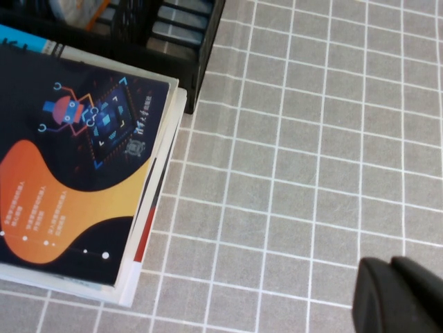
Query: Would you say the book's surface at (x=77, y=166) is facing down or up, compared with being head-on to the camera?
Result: Up
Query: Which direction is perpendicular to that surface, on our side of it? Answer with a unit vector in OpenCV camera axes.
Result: [0.12, -0.34, -0.93]
